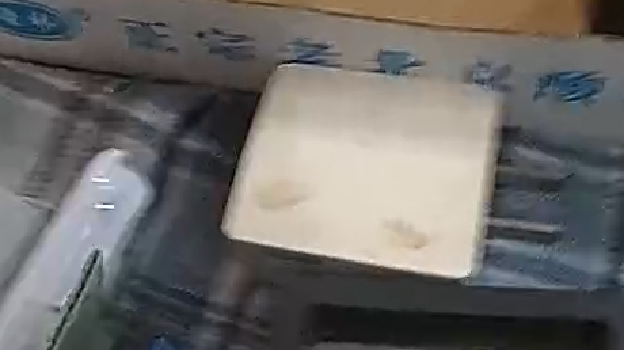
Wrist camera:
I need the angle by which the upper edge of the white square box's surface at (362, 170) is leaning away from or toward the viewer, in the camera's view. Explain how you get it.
Normal (right, down, forward): x=-0.10, y=-0.50, z=-0.86
Result: 30 deg away
